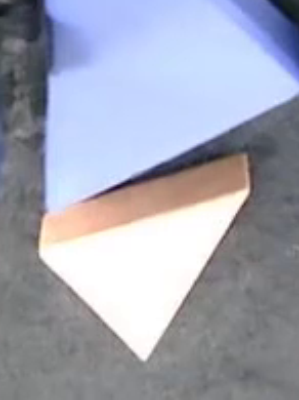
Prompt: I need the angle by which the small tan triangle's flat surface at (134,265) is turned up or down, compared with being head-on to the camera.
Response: 55 degrees down.

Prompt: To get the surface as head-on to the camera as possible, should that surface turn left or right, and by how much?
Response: Turn it 5 degrees right.

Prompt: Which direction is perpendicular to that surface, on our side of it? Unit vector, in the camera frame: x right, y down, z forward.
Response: (-0.04, 0.78, -0.63)

